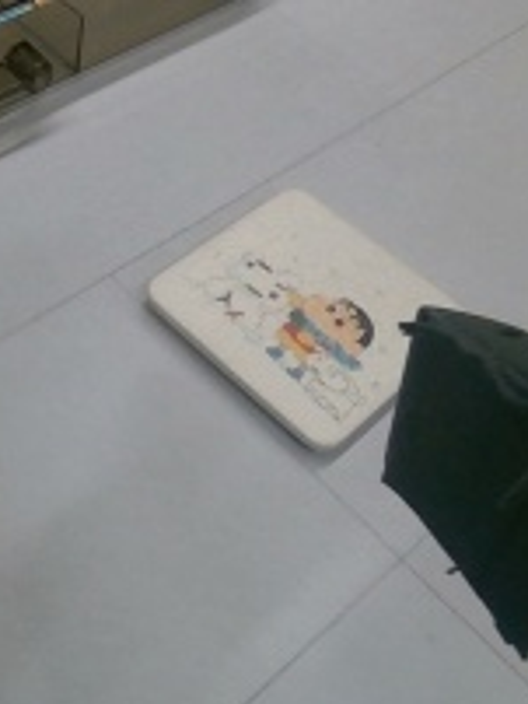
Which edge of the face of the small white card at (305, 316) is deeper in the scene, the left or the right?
the right edge
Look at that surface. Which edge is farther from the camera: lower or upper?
the upper edge
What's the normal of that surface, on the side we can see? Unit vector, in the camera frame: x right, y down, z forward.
[0.26, -0.57, -0.78]
